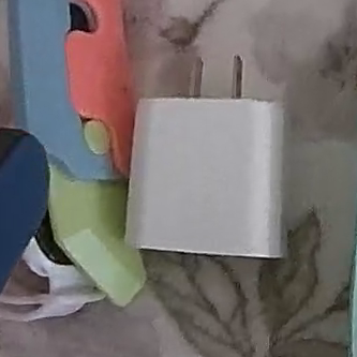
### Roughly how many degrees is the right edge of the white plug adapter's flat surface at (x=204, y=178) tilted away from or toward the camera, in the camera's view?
15 deg toward

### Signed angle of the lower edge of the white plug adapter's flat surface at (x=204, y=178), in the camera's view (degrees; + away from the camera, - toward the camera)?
-8

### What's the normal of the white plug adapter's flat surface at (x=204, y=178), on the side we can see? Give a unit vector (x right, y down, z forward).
[-0.29, -0.13, -0.95]

